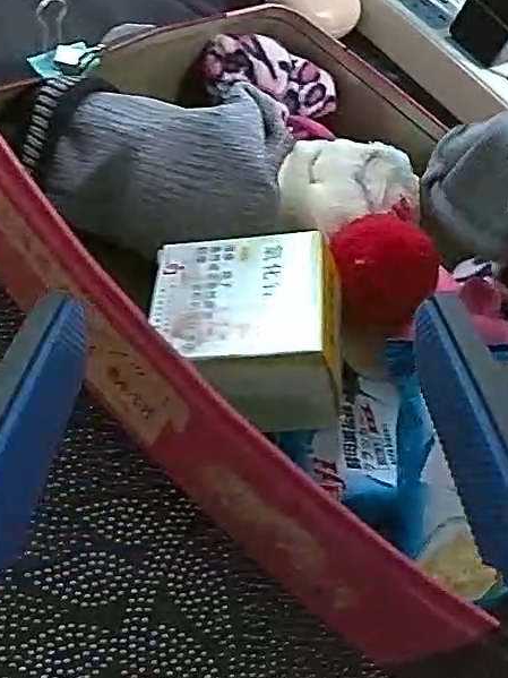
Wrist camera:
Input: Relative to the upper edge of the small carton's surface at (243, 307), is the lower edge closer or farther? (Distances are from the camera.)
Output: Closer
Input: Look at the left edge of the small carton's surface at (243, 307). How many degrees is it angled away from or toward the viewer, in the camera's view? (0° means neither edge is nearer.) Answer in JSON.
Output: {"direction": "away", "degrees": 10}
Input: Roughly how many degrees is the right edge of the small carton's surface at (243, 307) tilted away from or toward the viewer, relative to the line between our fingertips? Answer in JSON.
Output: {"direction": "toward", "degrees": 9}
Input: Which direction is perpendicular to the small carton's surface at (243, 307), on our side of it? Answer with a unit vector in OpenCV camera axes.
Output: [-0.13, -0.56, -0.82]
